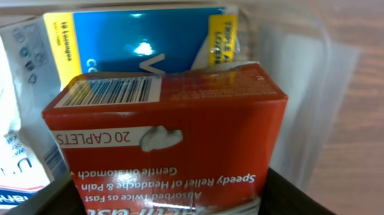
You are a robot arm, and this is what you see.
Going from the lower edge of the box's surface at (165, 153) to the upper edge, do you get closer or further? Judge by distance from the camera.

closer

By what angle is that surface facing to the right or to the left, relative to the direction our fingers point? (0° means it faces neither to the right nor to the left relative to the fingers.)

to the right by 1 degree

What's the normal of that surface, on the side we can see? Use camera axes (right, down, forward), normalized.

x=0.10, y=0.46, z=-0.88

